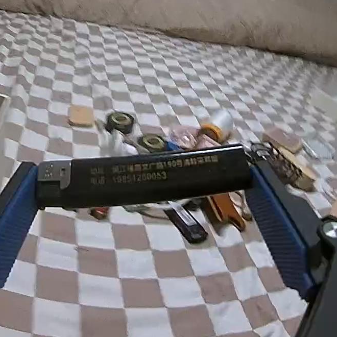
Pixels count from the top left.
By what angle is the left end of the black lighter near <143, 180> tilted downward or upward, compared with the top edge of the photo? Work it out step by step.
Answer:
Ends: left <35, 187>; right <250, 165>
Result: 6 degrees down
